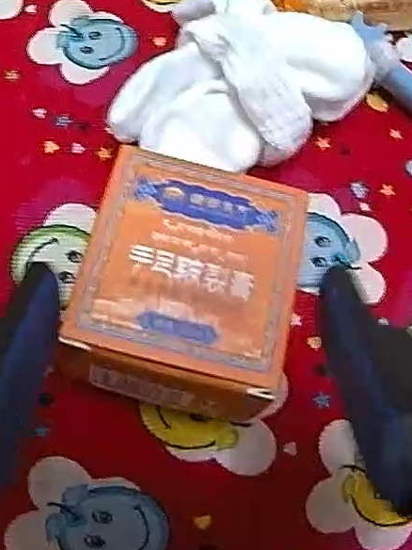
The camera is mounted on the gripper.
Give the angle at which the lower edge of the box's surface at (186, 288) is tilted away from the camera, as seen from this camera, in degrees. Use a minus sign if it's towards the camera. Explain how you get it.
Normal (right, down, forward): [0.12, -0.34, -0.93]
Result: -19

